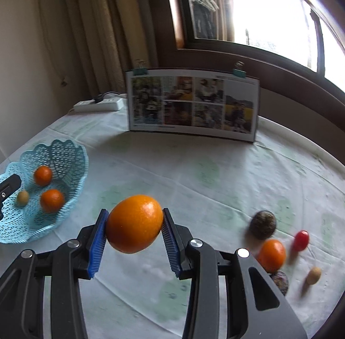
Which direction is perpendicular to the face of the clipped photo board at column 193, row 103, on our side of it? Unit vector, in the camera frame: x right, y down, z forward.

x=-0.13, y=0.44, z=-0.89

